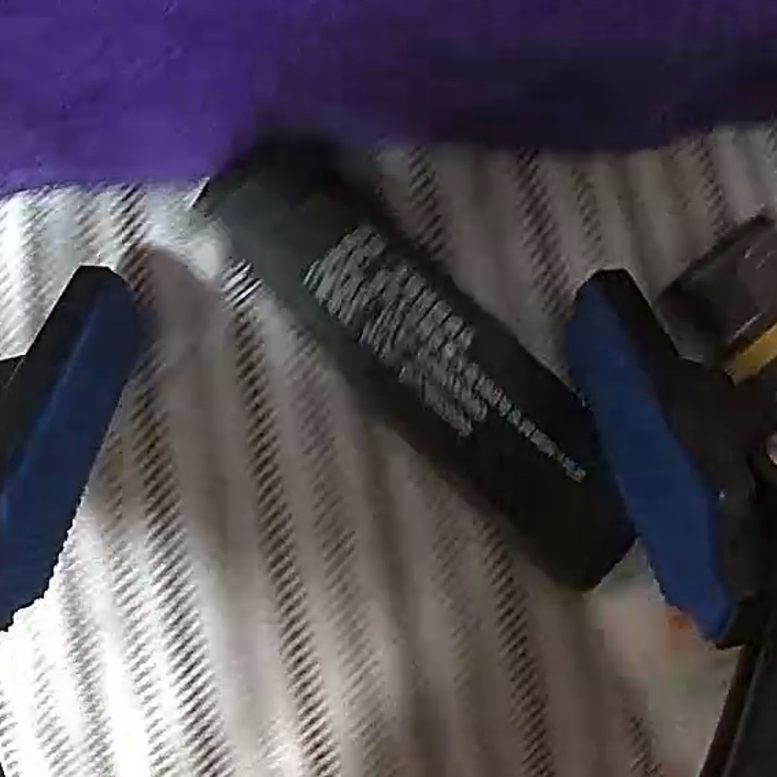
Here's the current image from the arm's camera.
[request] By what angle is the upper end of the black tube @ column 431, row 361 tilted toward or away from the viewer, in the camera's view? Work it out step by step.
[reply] Ends: upper column 239, row 158; lower column 629, row 554
Axis, lower to upper (right, down, forward): x=-0.69, y=-0.73, z=0.01
Result: 0 deg
